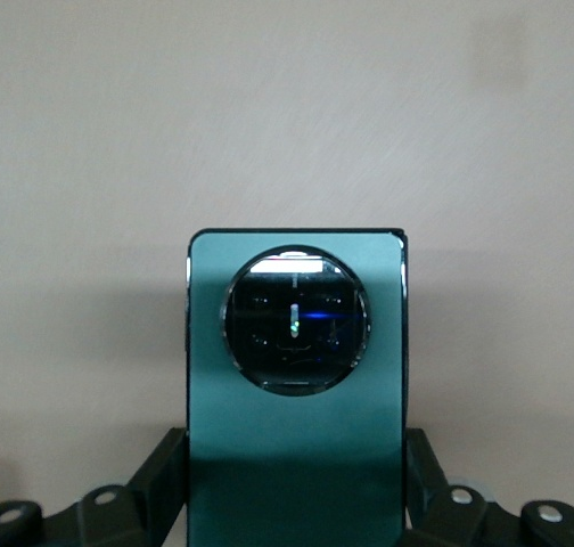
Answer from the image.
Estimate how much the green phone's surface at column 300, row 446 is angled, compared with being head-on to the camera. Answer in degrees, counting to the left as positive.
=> 3
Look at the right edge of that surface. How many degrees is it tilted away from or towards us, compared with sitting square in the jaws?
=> 0 deg
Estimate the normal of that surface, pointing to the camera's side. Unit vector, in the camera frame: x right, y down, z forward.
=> (-0.08, -0.03, -1.00)
